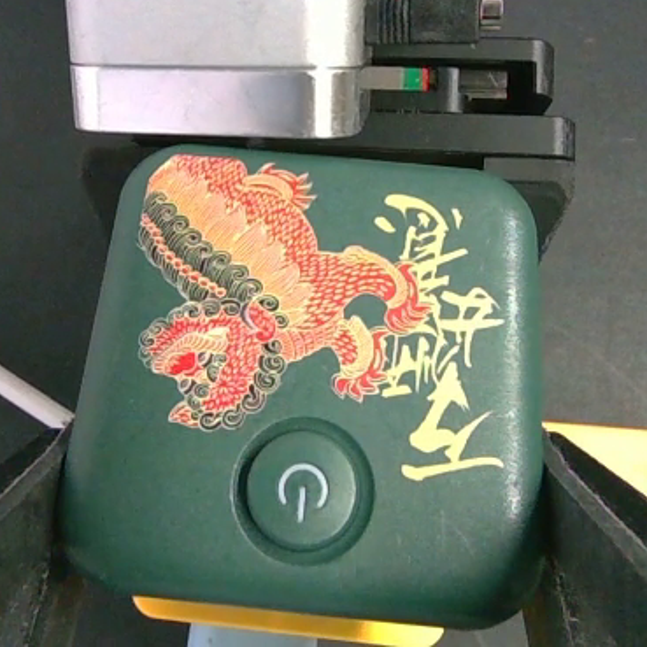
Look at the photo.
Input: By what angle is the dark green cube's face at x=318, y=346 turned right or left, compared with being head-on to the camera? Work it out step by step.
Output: Normal (right, down, forward): [0.02, -0.19, -0.98]
Result: 1° right.
